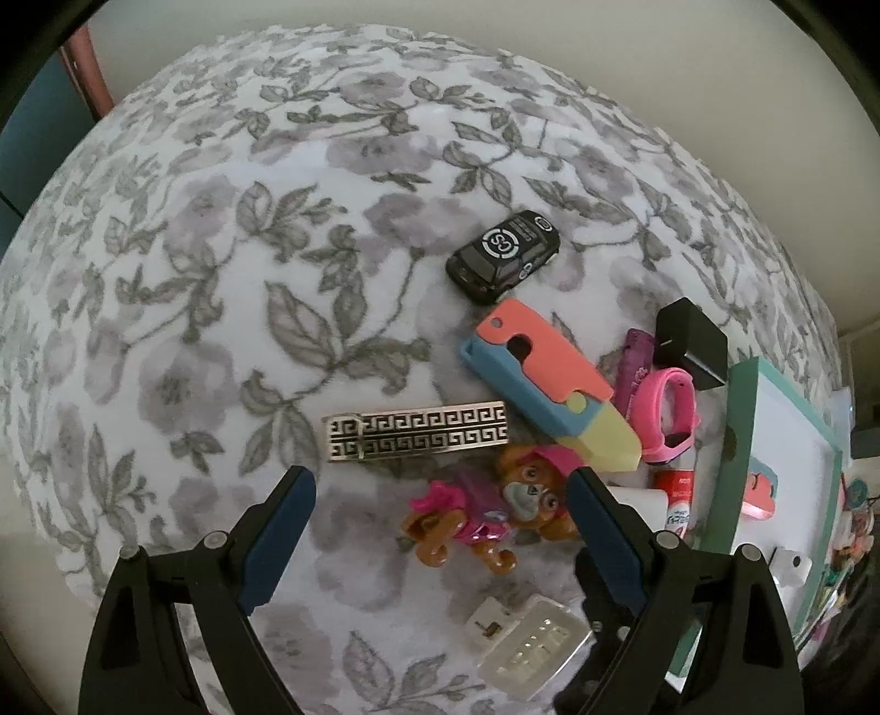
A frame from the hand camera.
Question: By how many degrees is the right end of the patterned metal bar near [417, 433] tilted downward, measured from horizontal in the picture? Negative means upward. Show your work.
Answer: Ends: right [509, 419]; left [325, 443]
Result: -7

